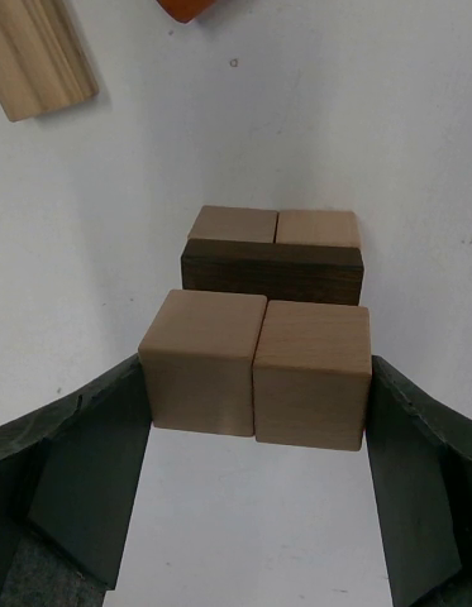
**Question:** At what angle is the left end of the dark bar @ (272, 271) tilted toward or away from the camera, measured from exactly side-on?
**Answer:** 1° away from the camera

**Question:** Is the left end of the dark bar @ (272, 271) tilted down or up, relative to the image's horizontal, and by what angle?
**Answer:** 3° up

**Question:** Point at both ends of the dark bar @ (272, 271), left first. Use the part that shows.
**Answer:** (181, 267) and (363, 275)

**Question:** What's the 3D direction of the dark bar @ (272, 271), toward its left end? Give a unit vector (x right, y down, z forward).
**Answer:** x=-0.99, y=-0.05, z=0.09

